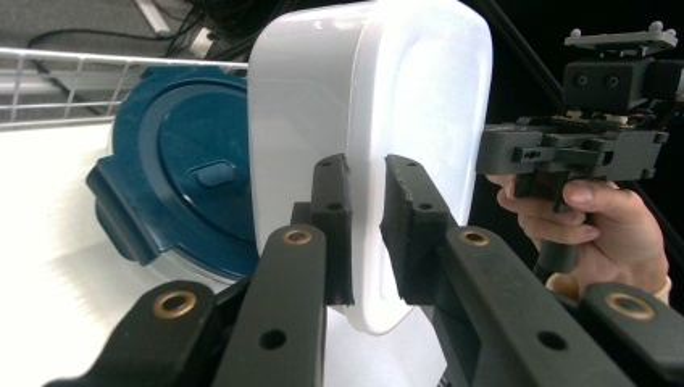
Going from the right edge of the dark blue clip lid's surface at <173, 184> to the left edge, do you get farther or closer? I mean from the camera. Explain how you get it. Normal (right, down, forward): [0.62, -0.53, -0.58]
Result: closer
